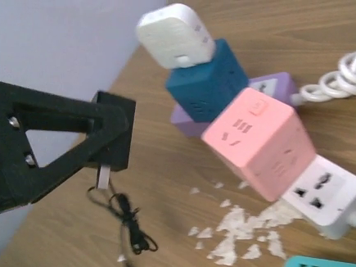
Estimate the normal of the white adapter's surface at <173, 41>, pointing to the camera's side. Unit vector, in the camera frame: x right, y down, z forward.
(-0.36, 0.82, -0.45)
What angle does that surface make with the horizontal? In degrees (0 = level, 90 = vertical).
90°.
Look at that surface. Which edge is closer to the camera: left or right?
Right.
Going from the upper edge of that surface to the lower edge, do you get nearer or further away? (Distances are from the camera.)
Further away.
